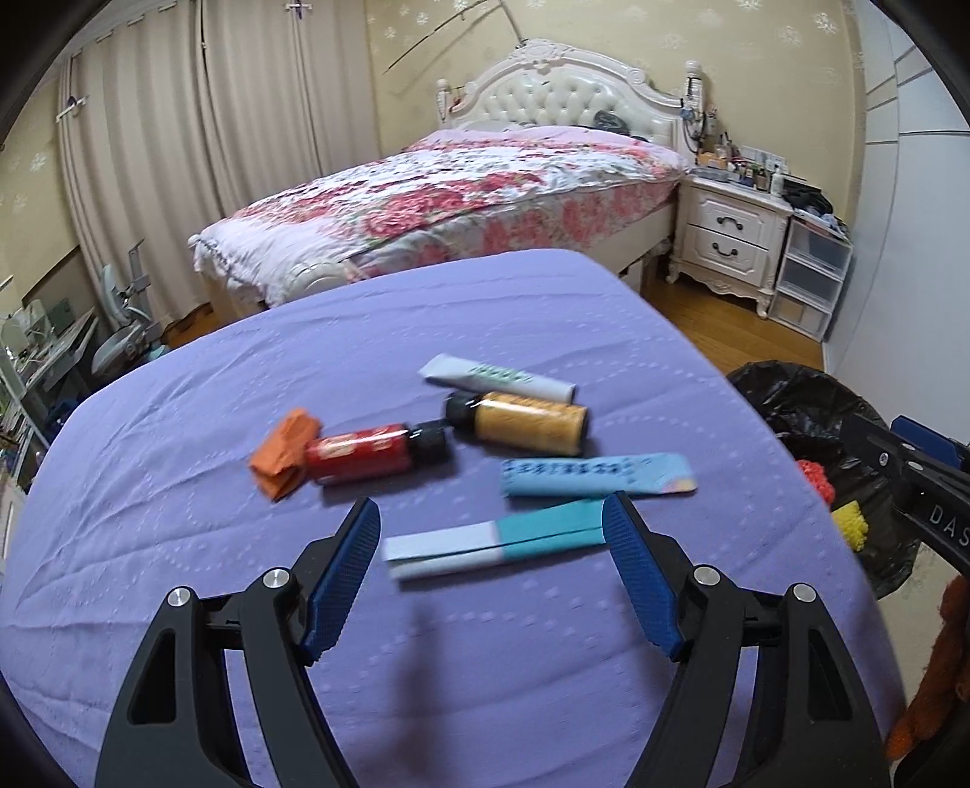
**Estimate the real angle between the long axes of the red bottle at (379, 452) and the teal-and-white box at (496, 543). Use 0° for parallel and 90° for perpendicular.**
2°

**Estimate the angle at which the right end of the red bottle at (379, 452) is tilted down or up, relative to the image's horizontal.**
11° up

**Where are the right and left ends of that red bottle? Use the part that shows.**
(455, 437) and (304, 466)

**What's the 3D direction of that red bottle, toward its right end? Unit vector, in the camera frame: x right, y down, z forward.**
(0.97, -0.19, 0.15)

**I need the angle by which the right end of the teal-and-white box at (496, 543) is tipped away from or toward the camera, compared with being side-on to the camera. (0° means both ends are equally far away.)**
6° away

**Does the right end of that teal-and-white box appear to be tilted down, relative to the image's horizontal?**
no

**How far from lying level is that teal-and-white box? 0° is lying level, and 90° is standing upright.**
4°

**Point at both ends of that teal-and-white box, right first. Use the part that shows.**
(608, 515) and (383, 562)

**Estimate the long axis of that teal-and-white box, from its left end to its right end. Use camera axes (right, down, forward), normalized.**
(0.98, -0.16, 0.14)

